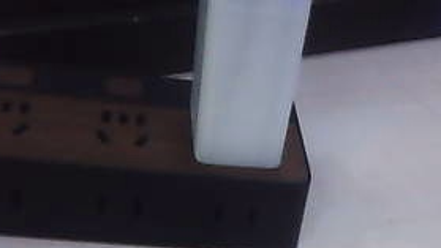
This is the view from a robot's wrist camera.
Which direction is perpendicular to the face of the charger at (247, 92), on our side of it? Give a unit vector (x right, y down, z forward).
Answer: x=0.03, y=0.47, z=-0.88
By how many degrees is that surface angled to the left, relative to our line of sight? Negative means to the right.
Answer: -3
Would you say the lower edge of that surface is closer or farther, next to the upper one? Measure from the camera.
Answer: Farther
